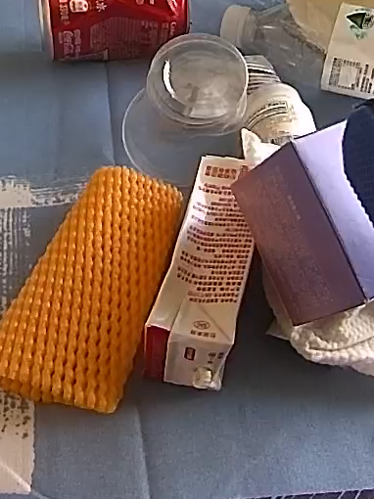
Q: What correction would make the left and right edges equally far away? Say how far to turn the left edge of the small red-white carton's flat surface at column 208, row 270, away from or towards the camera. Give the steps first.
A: Normal (right, down, forward): [0.07, -0.61, -0.79]
Result: Turn it away from the camera by 6°
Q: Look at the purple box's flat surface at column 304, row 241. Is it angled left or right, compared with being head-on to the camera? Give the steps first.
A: Normal (right, down, forward): [-0.82, 0.30, -0.49]
Result: Left
